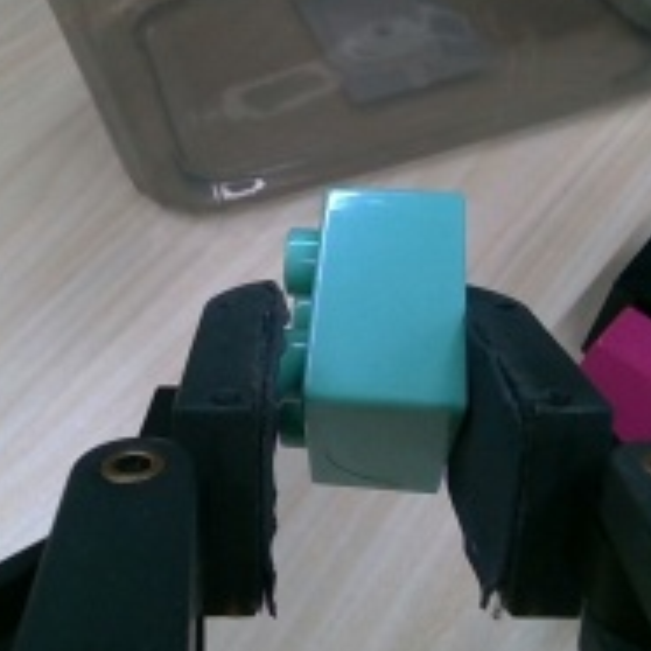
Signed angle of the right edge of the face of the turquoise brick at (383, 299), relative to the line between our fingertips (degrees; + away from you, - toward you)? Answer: -2
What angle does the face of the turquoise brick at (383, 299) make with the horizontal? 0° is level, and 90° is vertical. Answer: 1°
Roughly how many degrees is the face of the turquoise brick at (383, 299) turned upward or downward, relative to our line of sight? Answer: upward by 35°
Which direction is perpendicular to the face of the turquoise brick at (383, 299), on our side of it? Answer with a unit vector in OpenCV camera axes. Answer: (-0.01, -0.54, -0.84)
